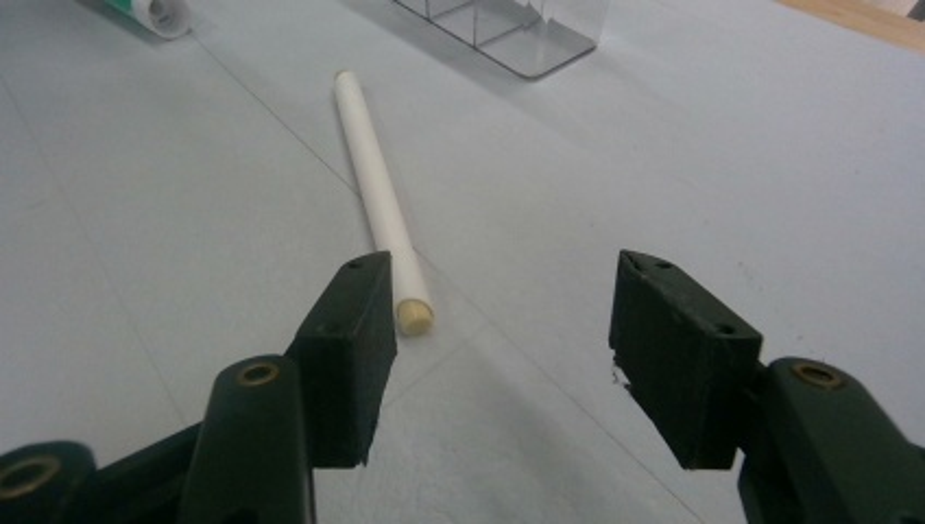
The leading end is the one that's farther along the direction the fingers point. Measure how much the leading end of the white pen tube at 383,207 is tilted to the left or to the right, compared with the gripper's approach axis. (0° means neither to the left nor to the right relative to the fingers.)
left by 22 degrees
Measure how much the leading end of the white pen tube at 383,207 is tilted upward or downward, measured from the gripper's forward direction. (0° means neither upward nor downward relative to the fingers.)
up by 33 degrees
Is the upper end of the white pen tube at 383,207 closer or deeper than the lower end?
deeper
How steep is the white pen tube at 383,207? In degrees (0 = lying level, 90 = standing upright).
2 degrees
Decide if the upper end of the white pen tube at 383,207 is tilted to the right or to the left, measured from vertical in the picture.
left
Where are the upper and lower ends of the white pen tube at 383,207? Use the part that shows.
338,73 and 425,331
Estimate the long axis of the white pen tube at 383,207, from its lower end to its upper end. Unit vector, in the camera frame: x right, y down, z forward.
(-0.32, -0.74, 0.59)
